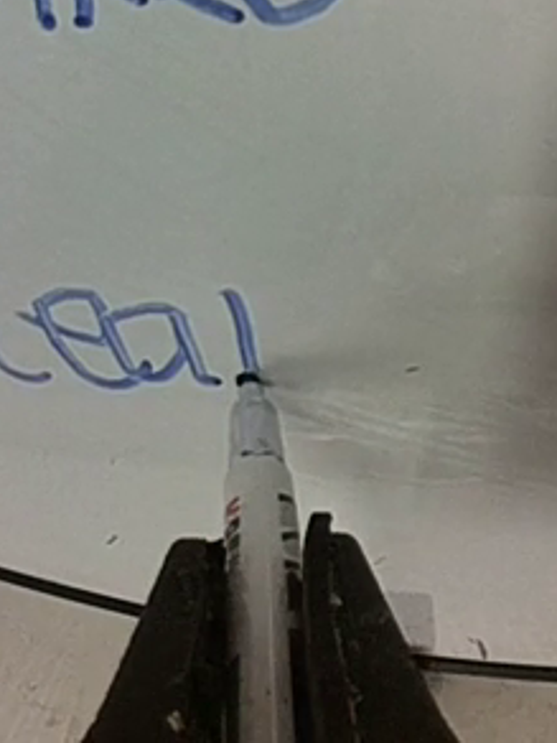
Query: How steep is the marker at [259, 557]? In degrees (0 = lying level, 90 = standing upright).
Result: 46°
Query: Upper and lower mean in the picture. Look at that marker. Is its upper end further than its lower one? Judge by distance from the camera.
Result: Yes
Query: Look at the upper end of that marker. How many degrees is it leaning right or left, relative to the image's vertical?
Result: Left by 2°
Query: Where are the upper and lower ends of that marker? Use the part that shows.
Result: [253, 372] and [265, 742]
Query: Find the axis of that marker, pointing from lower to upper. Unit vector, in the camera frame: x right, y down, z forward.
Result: (-0.04, -0.33, 0.94)
